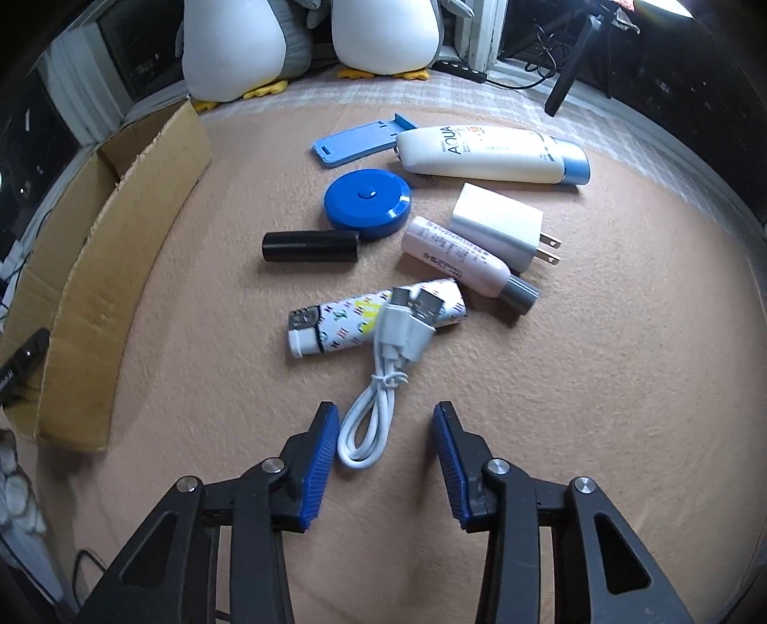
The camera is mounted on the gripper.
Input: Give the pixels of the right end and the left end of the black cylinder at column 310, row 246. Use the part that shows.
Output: column 359, row 248 and column 262, row 247
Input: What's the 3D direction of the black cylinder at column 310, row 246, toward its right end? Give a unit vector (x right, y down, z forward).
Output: x=1.00, y=0.06, z=-0.02
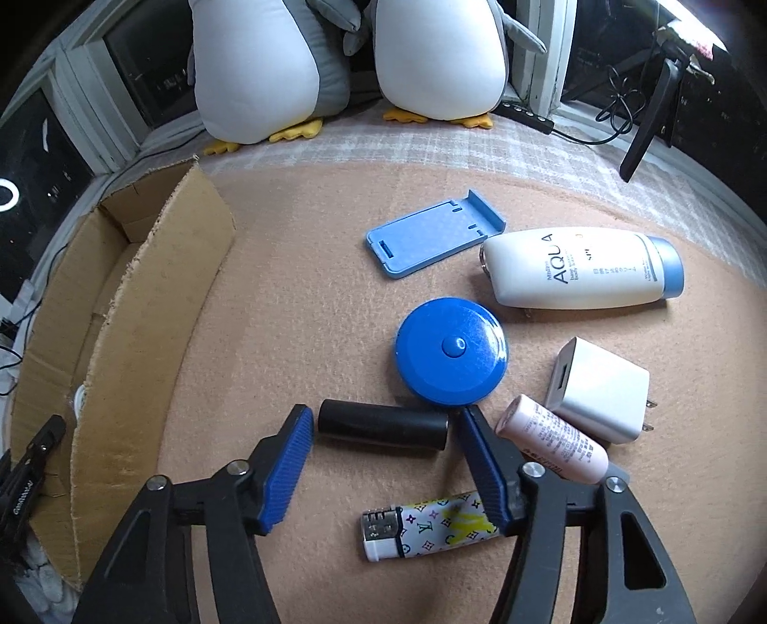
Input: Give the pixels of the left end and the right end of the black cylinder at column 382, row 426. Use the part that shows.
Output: column 317, row 418 and column 447, row 431
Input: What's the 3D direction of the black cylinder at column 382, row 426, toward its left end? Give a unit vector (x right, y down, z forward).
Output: x=-0.99, y=-0.05, z=0.14
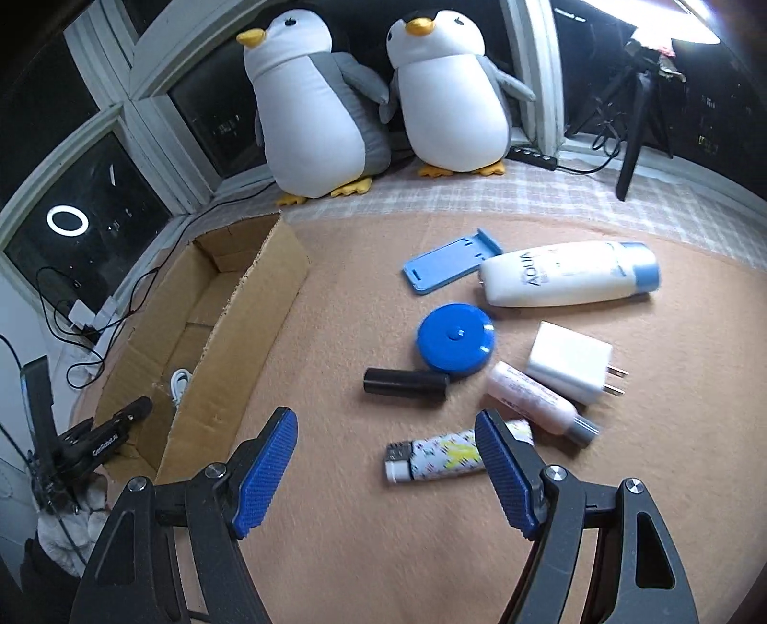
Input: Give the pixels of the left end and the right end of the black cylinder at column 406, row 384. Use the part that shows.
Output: column 363, row 380 and column 448, row 387
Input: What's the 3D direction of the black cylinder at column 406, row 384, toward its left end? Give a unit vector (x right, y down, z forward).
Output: x=-0.95, y=0.00, z=0.32
